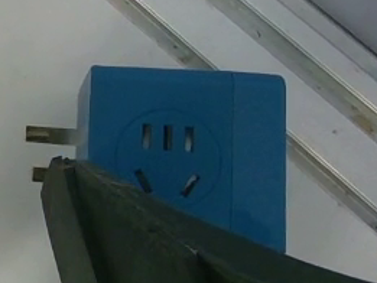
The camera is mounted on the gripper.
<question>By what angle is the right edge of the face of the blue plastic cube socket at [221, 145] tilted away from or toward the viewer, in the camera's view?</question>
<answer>16° away from the viewer.</answer>
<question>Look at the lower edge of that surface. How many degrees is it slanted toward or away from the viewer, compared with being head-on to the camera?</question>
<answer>4° toward the viewer.</answer>
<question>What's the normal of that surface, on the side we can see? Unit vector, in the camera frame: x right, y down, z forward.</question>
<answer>(0.23, -0.08, -0.97)</answer>
